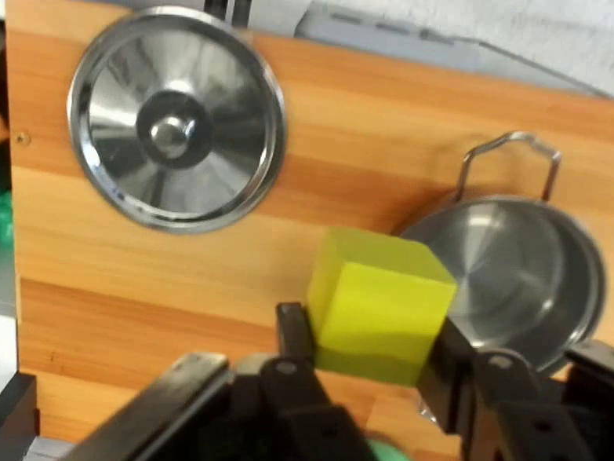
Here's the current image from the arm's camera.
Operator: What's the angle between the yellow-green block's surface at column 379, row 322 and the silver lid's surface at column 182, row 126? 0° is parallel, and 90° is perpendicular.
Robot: 2 degrees
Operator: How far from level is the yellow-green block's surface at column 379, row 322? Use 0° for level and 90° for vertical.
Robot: 4 degrees
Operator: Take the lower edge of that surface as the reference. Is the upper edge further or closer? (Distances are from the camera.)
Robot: closer
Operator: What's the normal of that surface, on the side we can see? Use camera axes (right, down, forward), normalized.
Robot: x=-0.02, y=0.33, z=-0.94
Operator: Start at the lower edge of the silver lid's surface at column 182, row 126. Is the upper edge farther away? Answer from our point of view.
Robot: no
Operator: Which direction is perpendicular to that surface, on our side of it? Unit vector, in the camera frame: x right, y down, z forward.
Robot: x=-0.05, y=0.33, z=-0.94
